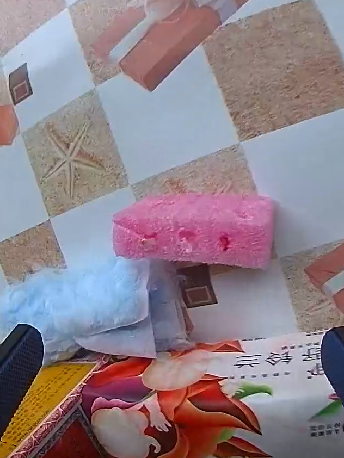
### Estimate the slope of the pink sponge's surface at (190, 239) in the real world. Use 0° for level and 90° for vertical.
2 degrees

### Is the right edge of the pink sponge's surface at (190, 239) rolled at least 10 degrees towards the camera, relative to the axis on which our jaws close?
Yes

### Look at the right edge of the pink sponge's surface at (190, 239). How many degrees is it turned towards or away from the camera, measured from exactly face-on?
18 degrees towards

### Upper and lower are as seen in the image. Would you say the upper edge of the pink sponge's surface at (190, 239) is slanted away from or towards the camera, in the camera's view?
Towards

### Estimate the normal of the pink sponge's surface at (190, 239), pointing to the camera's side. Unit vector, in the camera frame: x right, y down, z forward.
[-0.35, 0.21, -0.91]

